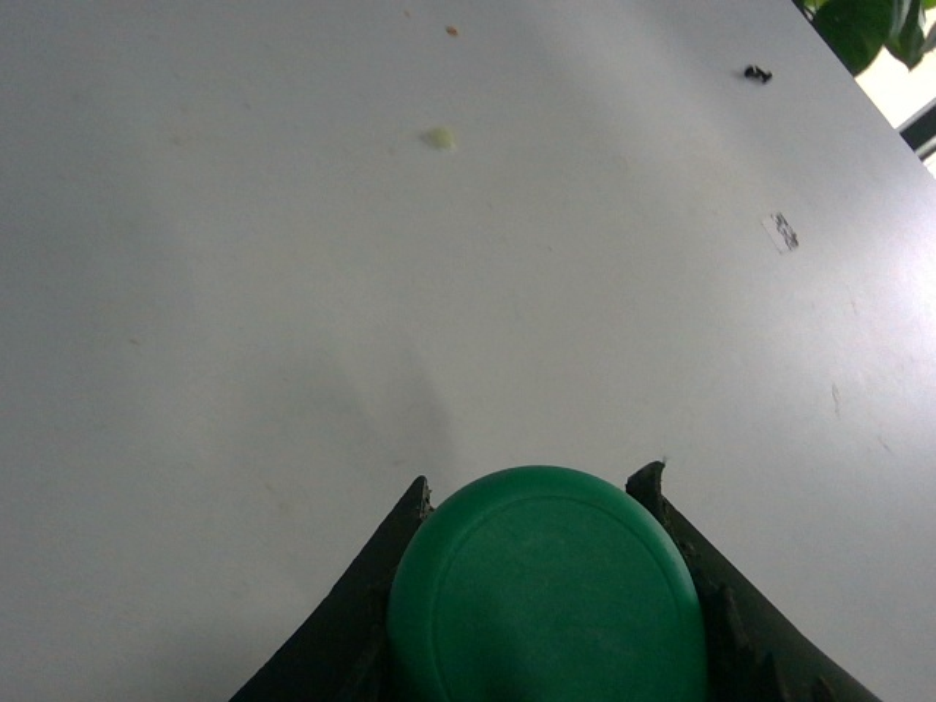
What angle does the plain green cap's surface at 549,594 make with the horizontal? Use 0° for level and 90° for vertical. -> 17°
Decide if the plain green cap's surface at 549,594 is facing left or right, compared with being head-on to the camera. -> right
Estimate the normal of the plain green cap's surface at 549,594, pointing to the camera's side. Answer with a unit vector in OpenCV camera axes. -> (0.08, -0.45, -0.89)
